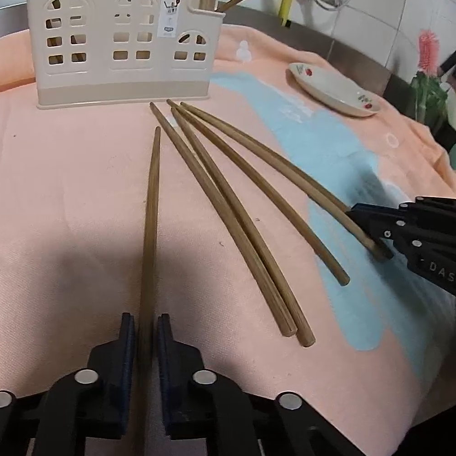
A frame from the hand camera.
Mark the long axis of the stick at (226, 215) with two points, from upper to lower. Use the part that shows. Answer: (149, 103) and (291, 335)
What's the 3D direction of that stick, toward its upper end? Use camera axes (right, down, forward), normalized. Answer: (-0.45, -0.76, 0.48)
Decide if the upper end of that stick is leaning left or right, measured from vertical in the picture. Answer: left
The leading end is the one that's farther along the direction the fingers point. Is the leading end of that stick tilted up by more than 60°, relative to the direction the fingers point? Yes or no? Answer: no
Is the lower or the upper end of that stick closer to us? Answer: lower
